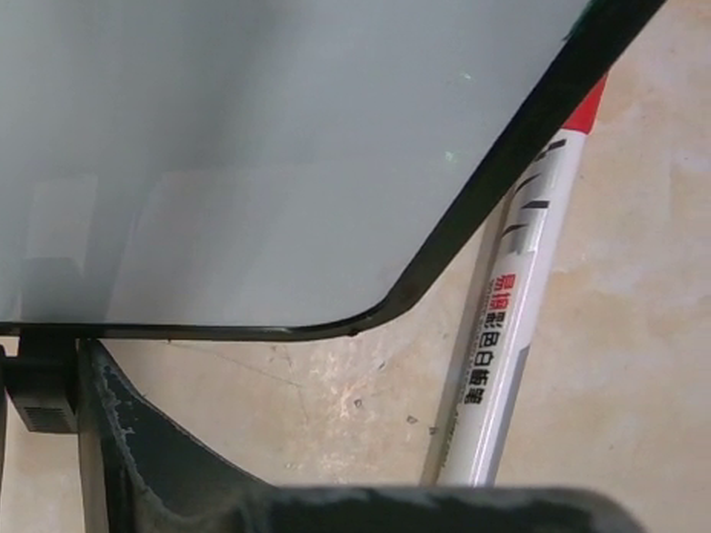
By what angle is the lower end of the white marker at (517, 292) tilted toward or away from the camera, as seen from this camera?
1 degree away
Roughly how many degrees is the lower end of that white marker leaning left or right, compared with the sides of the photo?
16 degrees left
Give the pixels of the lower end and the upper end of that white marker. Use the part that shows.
(459, 491) and (577, 80)
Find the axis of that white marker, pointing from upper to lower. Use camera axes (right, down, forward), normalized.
(-0.23, 0.97, 0.03)
